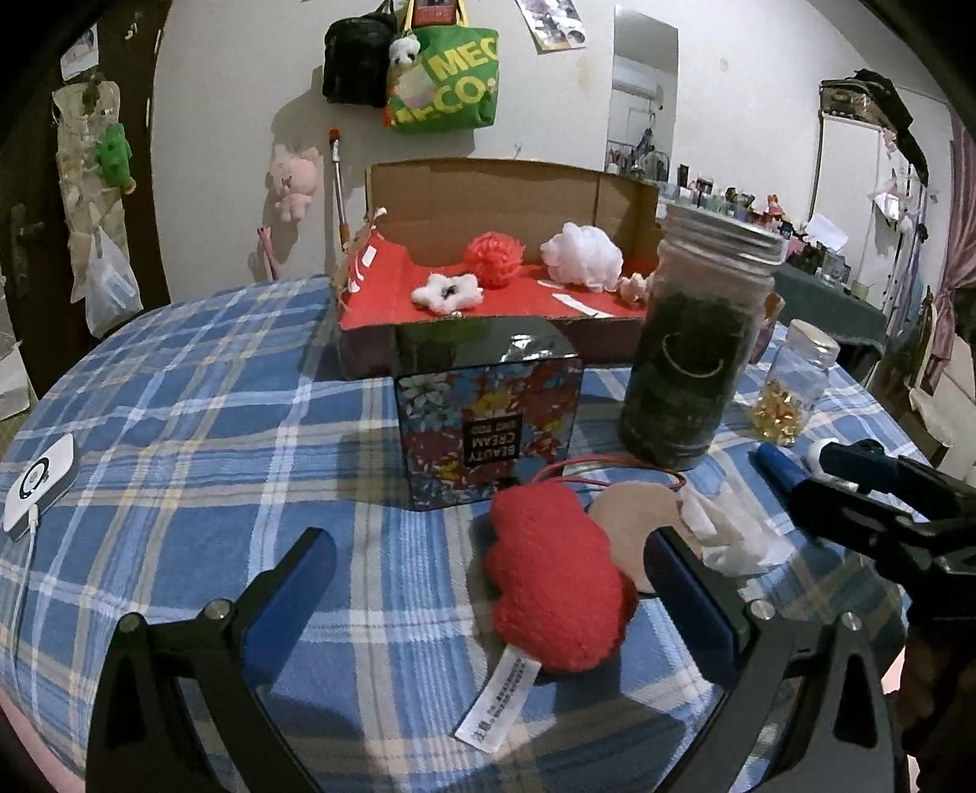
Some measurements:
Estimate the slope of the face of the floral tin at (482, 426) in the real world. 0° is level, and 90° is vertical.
88 degrees
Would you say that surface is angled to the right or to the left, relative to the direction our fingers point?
right
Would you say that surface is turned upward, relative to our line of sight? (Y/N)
N
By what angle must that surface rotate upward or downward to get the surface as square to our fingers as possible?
turn it up by 22 degrees
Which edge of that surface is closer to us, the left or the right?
left
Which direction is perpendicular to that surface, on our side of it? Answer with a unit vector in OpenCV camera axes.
x=0.27, y=0.53, z=-0.80
